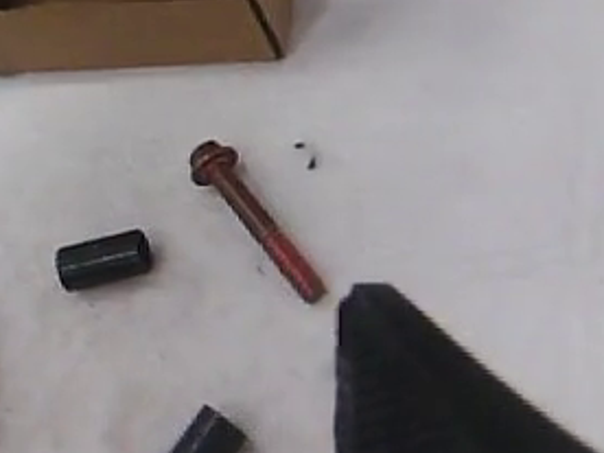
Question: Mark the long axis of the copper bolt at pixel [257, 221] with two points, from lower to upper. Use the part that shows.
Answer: [319, 299] and [198, 146]

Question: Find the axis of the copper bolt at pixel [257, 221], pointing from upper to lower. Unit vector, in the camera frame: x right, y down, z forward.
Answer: [0.57, 0.71, -0.42]

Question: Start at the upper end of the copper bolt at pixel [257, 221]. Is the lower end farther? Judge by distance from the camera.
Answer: No.

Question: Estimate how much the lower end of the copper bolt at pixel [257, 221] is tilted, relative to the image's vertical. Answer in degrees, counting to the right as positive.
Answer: 38

